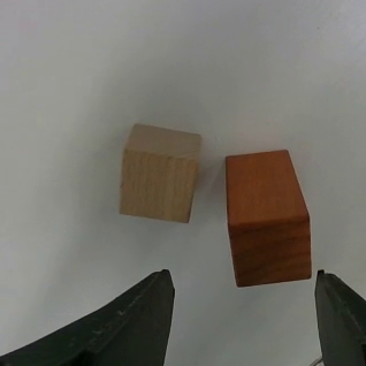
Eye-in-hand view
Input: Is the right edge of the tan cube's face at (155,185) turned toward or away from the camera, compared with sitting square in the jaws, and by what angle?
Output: 4° away.
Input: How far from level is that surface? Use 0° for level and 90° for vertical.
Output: 1°.
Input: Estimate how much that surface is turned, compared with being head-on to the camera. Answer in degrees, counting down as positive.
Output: 27
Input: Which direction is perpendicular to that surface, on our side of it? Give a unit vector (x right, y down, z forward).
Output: [-0.08, 0.44, -0.90]
